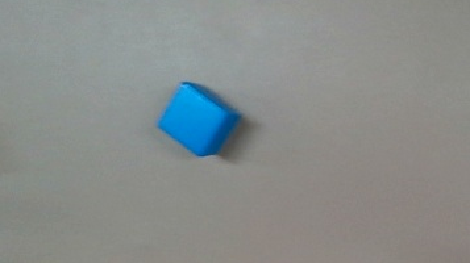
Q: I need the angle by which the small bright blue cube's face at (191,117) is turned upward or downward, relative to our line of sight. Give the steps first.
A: Normal (right, down, forward): (-0.28, 0.08, -0.96)
Result: Downward by 4°
